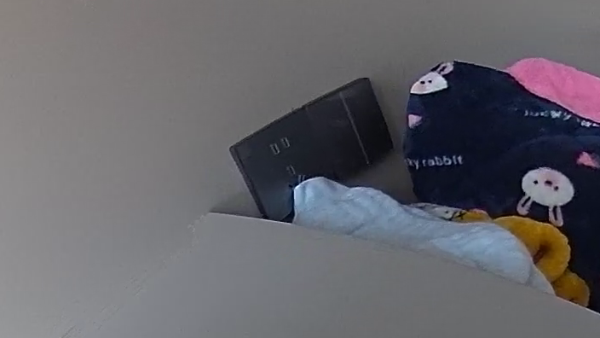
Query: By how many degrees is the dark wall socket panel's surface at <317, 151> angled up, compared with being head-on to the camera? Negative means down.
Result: 0
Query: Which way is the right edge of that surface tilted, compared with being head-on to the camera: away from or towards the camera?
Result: away from the camera
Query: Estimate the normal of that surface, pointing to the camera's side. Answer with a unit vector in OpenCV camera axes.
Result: (0.61, 0.03, -0.79)
